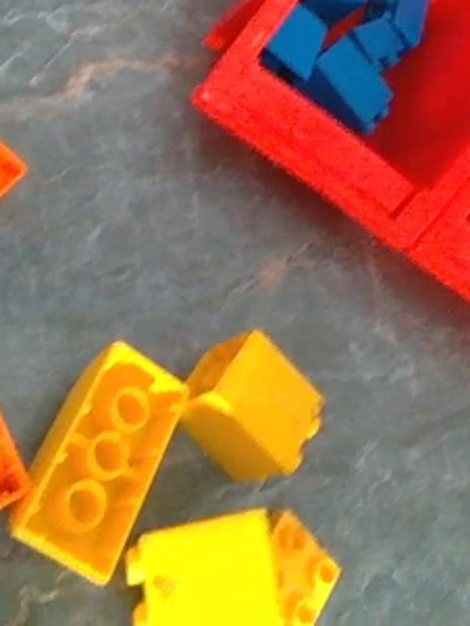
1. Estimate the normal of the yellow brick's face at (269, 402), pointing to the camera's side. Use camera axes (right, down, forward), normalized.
x=0.57, y=-0.25, z=-0.78
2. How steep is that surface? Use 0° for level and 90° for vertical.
1 degree
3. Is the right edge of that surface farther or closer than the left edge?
farther
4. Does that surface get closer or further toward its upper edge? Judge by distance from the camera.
further
